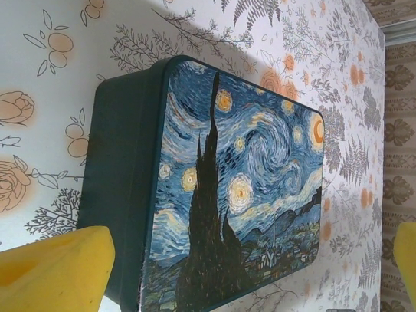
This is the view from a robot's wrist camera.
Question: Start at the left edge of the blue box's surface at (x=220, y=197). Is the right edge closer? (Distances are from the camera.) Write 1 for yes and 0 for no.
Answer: 0

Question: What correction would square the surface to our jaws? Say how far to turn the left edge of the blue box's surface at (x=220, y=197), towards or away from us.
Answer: turn it 52 deg away from us

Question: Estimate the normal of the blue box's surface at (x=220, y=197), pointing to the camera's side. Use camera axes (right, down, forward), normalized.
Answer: [0.69, 0.05, -0.72]

